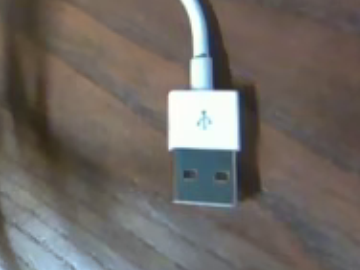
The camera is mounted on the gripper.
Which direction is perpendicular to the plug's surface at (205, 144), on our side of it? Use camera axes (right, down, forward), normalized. x=-0.18, y=-0.12, z=-0.98
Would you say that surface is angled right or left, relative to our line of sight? Left.
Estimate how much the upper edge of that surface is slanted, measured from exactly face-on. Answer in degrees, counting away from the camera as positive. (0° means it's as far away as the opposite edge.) 6
